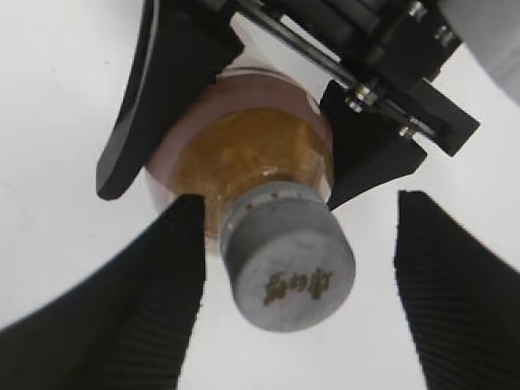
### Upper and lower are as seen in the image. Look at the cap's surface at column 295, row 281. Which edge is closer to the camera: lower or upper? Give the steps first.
Normal (right, down, forward): [0.22, 0.47, -0.85]
Result: upper

